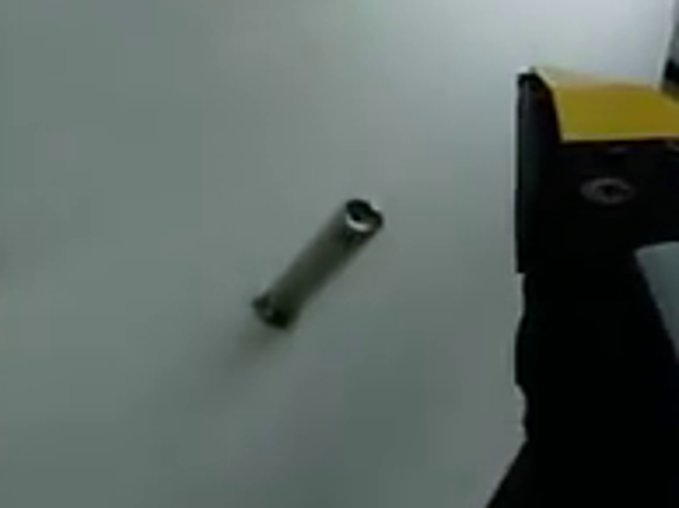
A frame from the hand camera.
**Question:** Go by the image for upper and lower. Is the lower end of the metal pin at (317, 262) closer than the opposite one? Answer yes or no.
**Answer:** No.

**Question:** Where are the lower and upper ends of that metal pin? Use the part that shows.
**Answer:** (261, 318) and (371, 204)

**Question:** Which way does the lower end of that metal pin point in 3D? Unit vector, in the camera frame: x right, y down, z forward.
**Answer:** x=-0.46, y=0.52, z=0.72

